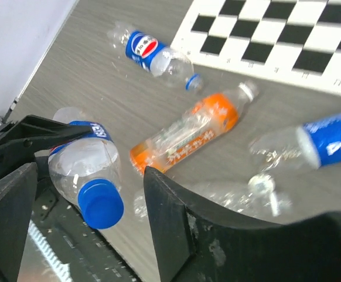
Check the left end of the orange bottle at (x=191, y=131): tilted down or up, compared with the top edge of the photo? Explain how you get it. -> Ends: left (x=136, y=170); right (x=256, y=86)
Result: down
